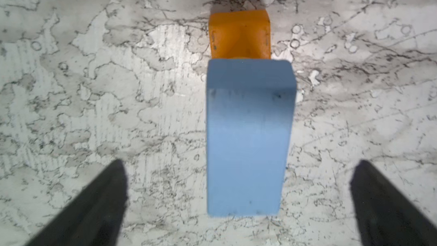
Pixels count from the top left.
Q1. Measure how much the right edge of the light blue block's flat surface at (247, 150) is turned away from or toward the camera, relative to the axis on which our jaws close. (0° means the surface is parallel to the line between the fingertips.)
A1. 2 deg away

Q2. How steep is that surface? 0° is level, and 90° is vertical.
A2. 1 deg

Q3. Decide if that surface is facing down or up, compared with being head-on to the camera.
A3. down

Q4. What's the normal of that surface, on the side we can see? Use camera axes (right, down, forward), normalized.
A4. [0.00, 0.70, -0.71]

